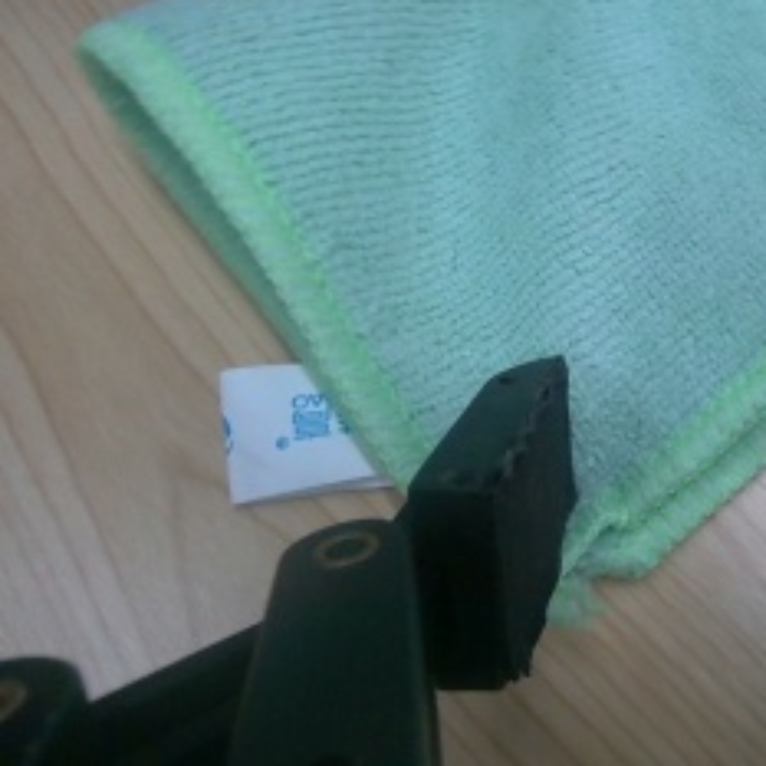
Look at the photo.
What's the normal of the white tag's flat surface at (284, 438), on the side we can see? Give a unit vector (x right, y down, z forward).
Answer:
[-0.36, -0.33, -0.87]
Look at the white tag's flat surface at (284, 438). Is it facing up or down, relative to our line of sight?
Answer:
Up.
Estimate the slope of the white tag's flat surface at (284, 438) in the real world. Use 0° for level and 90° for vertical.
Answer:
2 deg.
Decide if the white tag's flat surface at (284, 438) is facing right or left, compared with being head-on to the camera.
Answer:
Left.
